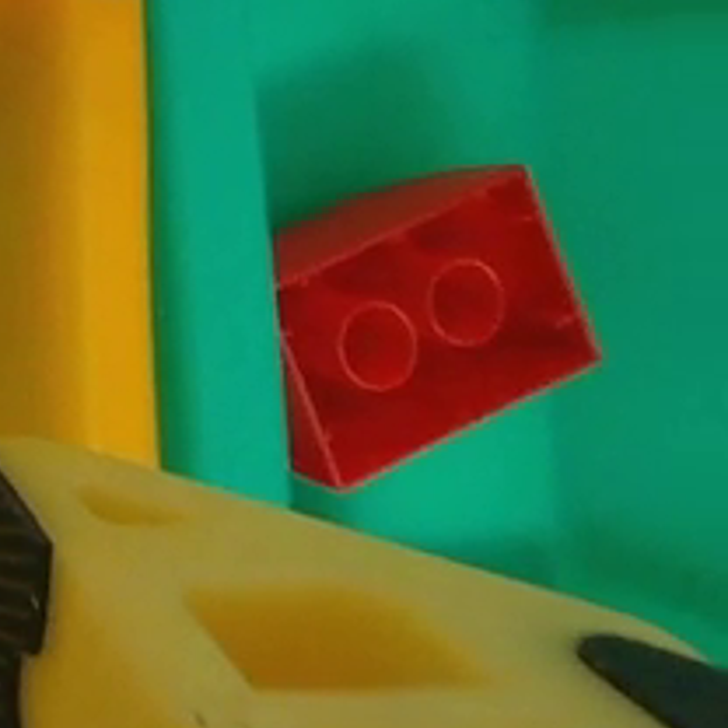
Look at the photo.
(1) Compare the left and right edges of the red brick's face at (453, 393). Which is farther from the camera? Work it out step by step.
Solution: Normal (right, down, forward): (0.53, 0.11, -0.84)
Result: right
